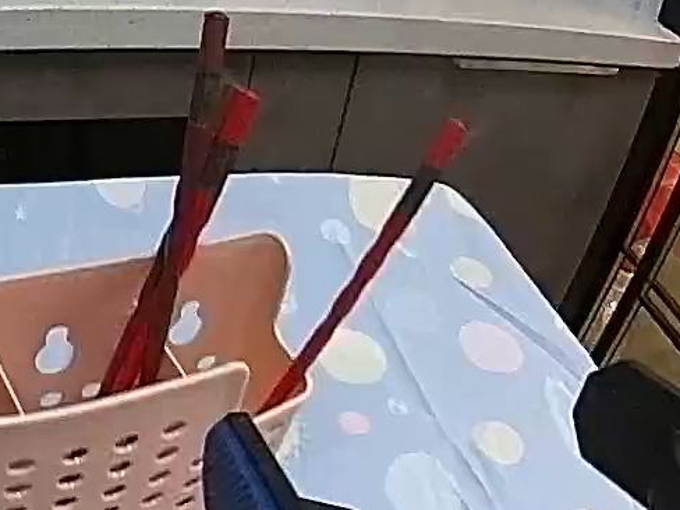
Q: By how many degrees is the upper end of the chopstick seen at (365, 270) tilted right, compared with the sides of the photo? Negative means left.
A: 33
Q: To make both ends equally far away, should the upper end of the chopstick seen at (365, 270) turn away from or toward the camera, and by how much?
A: Turn it away from the camera by 7°.
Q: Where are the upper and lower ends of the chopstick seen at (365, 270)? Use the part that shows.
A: (459, 119) and (263, 415)
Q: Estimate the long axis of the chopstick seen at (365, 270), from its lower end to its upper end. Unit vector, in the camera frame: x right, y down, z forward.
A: x=0.55, y=-0.82, z=-0.12
